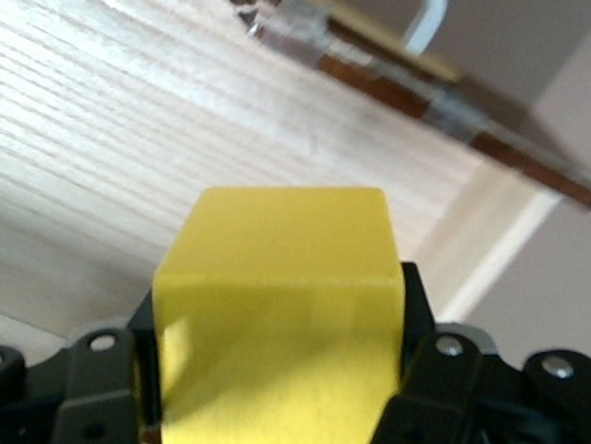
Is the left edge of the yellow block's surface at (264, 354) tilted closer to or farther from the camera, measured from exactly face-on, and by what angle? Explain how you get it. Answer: Normal (right, down, forward): [-0.05, 0.41, -0.91]
Result: farther by 6°
